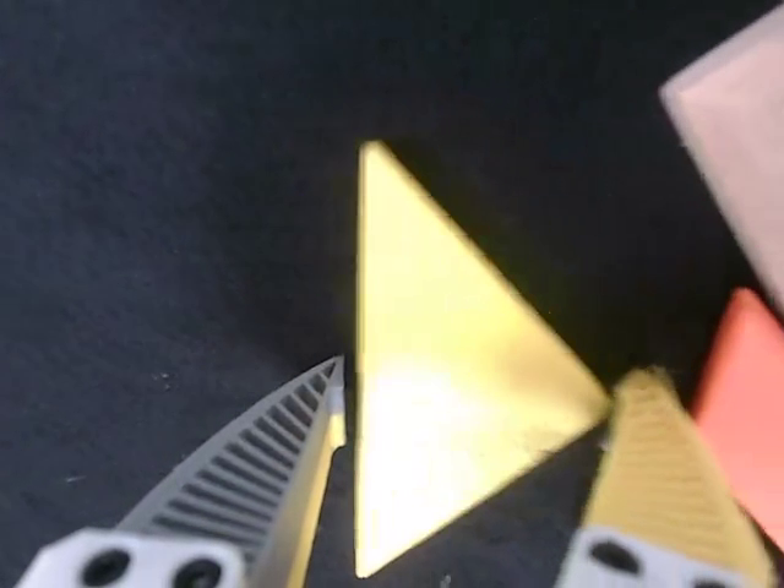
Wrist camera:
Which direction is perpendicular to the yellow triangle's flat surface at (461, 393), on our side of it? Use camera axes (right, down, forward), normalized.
[-0.04, 0.30, -0.95]
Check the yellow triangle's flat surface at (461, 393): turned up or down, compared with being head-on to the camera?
down
